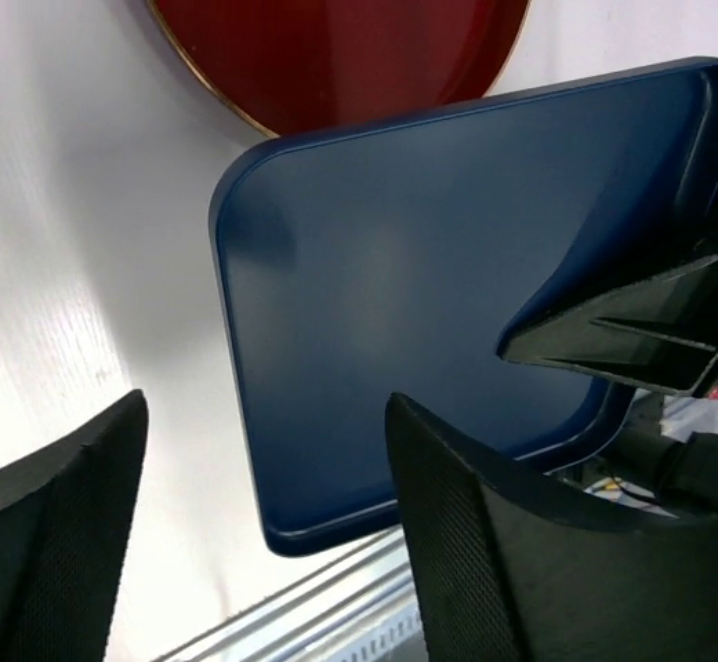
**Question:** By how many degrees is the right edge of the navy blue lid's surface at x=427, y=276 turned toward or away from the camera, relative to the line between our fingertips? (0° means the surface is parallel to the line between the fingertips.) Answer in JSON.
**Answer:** {"direction": "away", "degrees": 18}

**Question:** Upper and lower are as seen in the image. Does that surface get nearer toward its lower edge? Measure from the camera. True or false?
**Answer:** False

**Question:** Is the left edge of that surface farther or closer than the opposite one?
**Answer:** Closer

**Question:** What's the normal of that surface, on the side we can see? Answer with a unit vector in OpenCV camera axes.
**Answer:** x=0.43, y=0.51, z=-0.74

